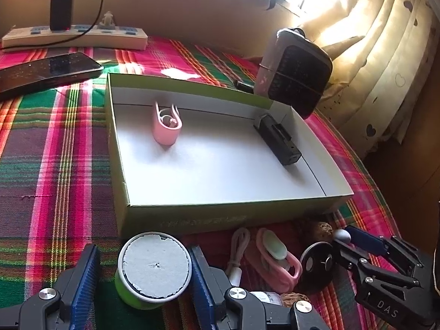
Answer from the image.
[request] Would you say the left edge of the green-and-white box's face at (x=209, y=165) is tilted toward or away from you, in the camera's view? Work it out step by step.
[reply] Normal (right, down, forward): (0.43, -0.66, -0.62)
Result: Toward
